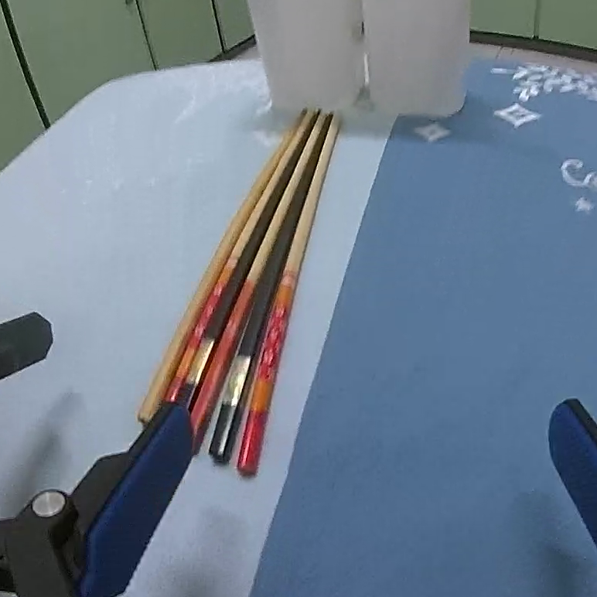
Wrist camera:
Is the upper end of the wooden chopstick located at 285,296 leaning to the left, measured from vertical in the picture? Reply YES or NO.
NO

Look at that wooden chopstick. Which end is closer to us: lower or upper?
lower

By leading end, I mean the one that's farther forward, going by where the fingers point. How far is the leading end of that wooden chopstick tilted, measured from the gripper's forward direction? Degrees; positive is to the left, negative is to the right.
-5

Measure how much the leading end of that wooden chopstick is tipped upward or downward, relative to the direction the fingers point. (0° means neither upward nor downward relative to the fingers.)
32 degrees up

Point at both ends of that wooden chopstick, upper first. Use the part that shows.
336,119 and 242,474

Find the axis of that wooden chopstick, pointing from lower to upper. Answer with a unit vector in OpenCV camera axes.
x=0.18, y=-0.75, z=0.64

